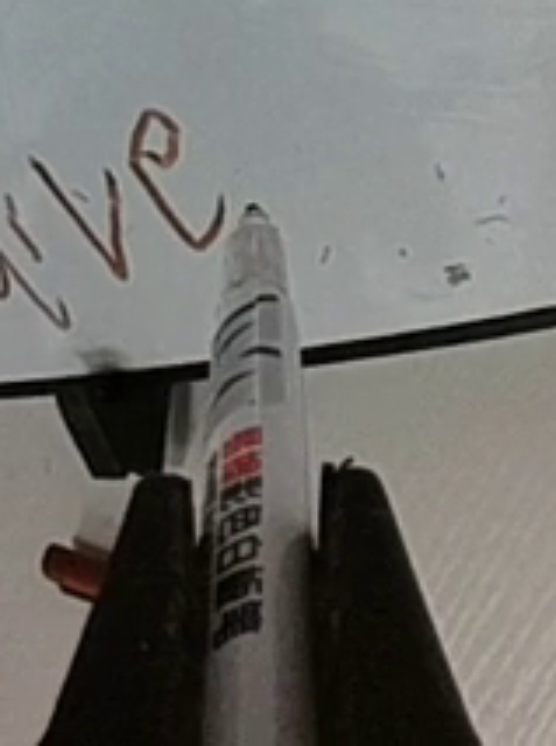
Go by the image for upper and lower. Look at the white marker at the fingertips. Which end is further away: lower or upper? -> the upper end
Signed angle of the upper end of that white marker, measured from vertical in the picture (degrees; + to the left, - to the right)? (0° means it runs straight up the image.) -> 0
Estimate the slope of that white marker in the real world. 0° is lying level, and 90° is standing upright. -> 42°
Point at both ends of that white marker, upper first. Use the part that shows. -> (258, 208) and (259, 744)
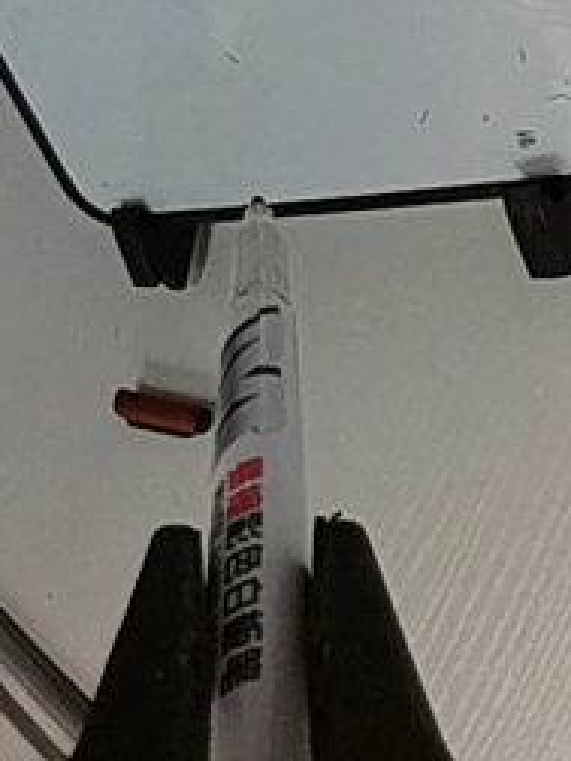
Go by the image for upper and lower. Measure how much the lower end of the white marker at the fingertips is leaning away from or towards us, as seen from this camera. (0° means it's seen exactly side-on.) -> towards us by 55°
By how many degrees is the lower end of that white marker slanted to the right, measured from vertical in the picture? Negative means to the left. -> 0
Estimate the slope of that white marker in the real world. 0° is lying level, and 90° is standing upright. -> 37°
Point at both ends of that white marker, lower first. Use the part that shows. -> (260, 760) and (262, 203)
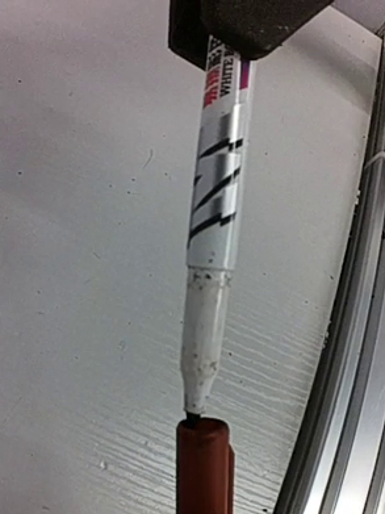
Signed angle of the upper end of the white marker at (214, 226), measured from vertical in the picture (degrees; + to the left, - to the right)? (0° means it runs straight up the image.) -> -6
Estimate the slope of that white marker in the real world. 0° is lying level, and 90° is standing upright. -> 30°
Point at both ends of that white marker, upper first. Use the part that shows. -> (234, 39) and (193, 413)
